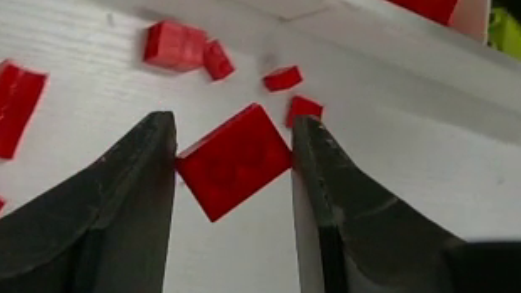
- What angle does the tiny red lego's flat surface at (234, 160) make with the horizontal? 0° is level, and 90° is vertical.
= 20 deg
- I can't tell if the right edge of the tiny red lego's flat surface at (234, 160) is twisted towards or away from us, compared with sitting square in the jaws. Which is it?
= away
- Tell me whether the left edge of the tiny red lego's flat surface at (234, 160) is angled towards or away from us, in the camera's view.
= towards
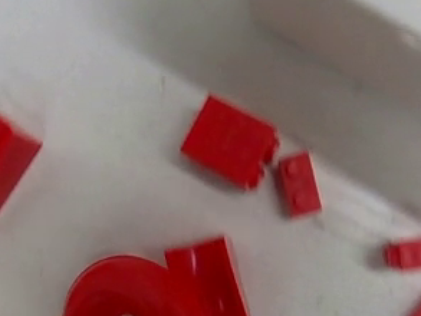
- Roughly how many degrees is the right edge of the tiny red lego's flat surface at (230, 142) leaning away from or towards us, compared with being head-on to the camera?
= 6 deg towards
